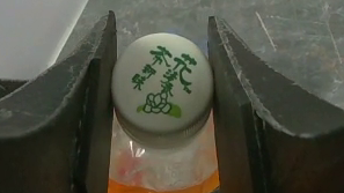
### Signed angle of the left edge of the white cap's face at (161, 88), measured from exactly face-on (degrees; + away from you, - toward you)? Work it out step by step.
Normal (right, down, forward): x=-0.01, y=-0.32, z=-0.95
Result: 2

